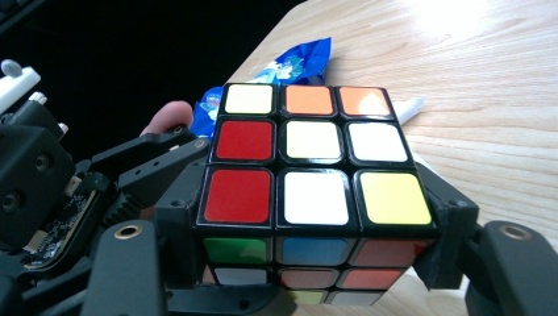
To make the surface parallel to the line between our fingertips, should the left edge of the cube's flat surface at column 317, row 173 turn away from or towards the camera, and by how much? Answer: Turn it away from the camera by 2 deg.
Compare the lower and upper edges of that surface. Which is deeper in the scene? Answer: The upper edge.
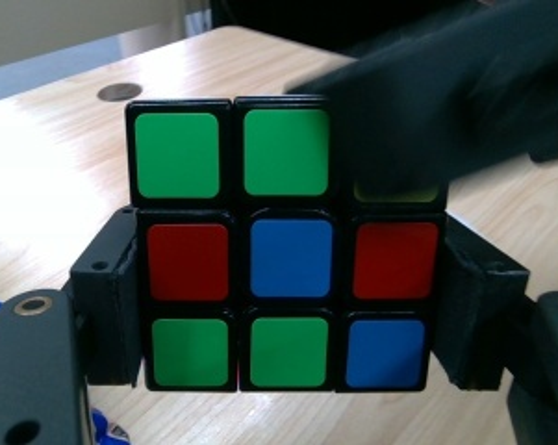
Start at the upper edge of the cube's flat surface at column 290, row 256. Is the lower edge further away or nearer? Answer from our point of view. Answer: Further away.
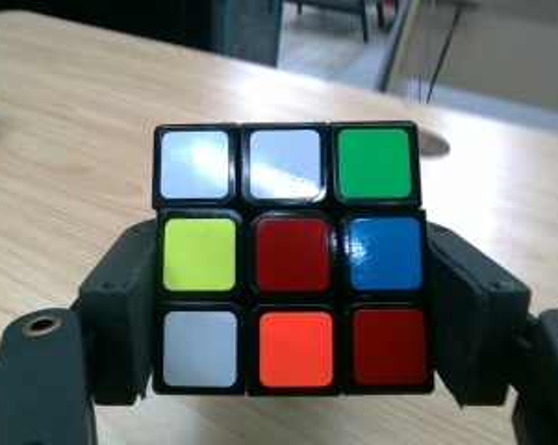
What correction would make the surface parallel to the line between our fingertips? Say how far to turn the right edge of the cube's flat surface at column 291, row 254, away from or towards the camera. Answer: Turn it away from the camera by 3 deg.
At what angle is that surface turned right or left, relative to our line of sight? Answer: Right by 3 deg.
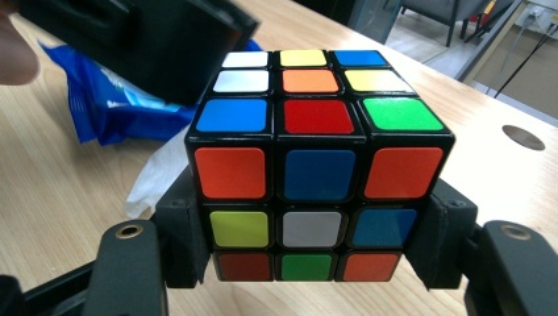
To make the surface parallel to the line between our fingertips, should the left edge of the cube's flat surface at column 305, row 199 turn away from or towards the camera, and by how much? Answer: 0 deg.
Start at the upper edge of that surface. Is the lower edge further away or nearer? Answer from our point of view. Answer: Further away.
